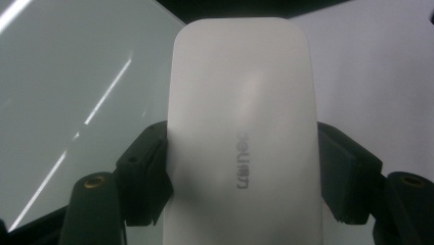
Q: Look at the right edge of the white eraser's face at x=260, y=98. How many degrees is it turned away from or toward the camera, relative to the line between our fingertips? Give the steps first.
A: Normal (right, down, forward): x=-0.07, y=-0.19, z=-0.98
Line between the fingertips: x=1.00, y=0.00, z=0.00
Result: 4 degrees toward.
